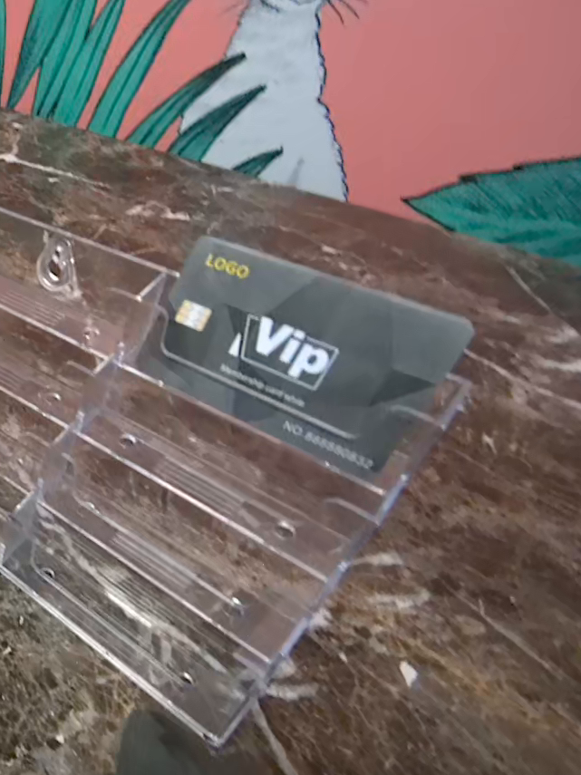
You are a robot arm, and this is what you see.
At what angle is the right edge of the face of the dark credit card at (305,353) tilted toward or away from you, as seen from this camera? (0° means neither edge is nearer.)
Toward by 5 deg
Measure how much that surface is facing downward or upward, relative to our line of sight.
Up by 5 deg
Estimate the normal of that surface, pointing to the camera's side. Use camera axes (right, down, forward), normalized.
x=-0.10, y=-0.05, z=-0.99
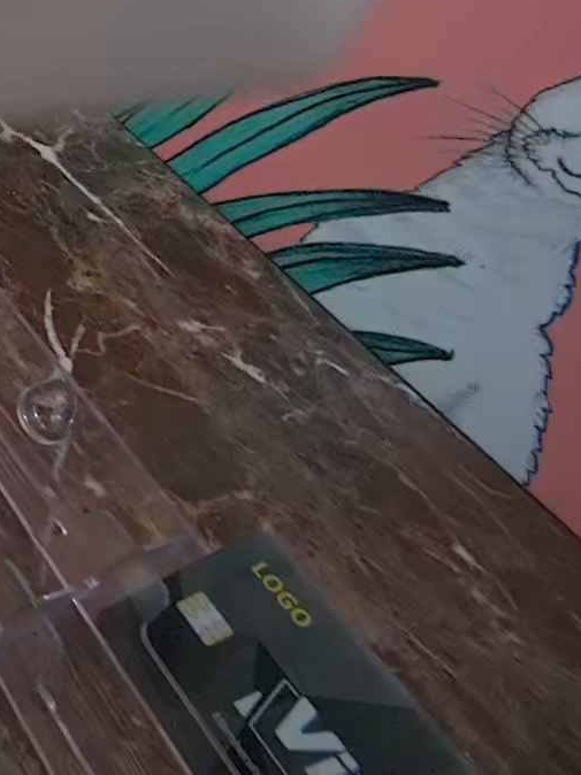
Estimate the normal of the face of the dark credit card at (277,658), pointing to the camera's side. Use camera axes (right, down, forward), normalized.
x=-0.09, y=-0.19, z=-0.98
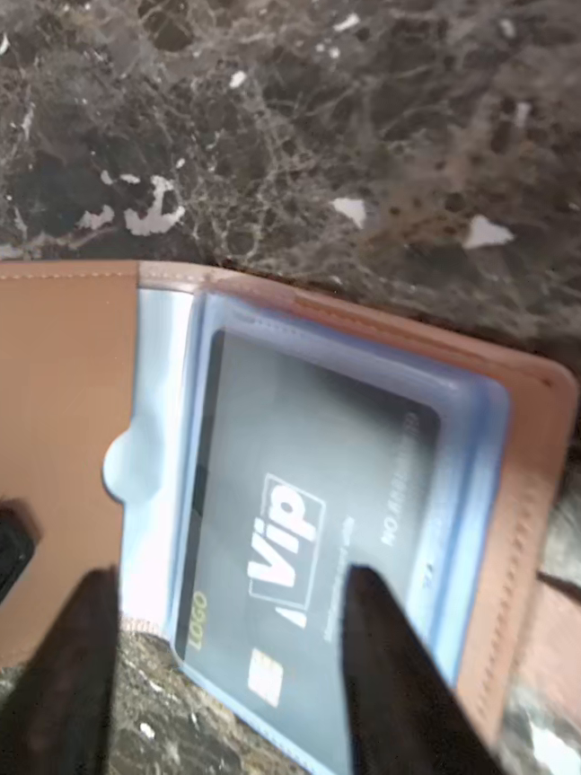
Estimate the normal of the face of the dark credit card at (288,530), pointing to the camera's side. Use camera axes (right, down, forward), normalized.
x=-0.45, y=0.28, z=-0.85
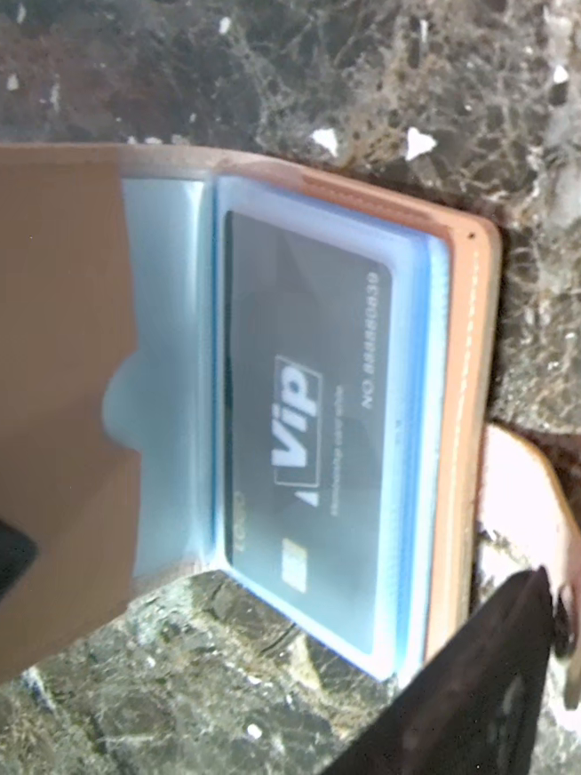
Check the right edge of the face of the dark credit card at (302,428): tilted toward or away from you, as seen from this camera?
Toward
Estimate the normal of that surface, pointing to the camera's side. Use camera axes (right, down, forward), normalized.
x=-0.83, y=0.26, z=-0.50
